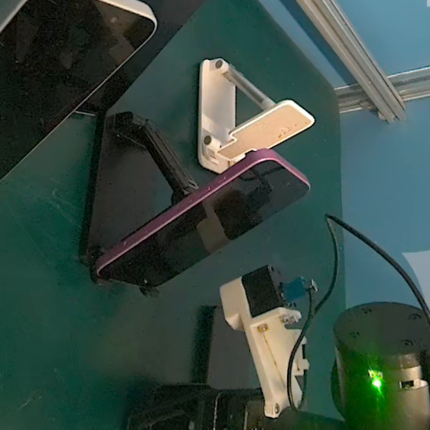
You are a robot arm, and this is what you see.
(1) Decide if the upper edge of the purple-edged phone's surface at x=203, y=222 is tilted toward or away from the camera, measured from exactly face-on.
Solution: Toward.
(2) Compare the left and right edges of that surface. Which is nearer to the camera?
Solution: Left.
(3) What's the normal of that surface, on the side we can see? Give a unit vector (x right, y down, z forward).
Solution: (0.26, 0.84, -0.48)
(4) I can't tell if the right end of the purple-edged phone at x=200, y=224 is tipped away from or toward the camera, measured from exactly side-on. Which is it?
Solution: Toward.
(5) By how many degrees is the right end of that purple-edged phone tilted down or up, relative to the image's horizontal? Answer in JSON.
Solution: {"direction": "up", "degrees": 32}
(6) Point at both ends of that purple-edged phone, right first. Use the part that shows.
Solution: x=297, y=164 and x=100, y=287
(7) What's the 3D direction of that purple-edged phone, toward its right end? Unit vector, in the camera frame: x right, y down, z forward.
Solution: (0.80, -0.46, -0.38)
